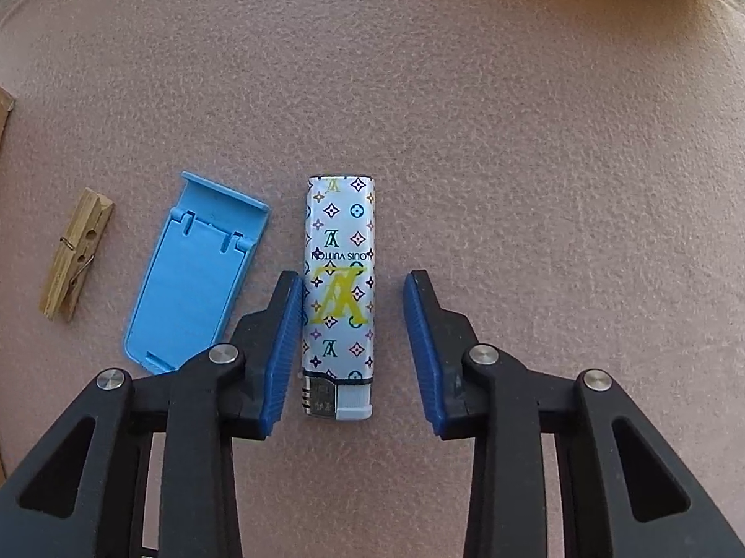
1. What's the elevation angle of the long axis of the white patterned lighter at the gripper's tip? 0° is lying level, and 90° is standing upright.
1°.
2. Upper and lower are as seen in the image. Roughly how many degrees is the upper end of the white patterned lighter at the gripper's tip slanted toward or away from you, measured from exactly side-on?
0°.
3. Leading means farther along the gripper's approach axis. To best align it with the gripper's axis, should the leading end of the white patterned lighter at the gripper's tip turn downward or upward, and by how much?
Turn it 59° down.
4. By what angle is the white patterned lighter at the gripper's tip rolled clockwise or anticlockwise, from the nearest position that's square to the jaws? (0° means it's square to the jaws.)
1° anticlockwise.
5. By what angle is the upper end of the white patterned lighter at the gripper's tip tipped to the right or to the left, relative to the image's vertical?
1° left.
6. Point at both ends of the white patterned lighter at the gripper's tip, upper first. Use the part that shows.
<337, 175> and <341, 419>
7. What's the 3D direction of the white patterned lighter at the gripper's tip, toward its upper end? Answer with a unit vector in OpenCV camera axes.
(-0.03, -1.00, 0.04)
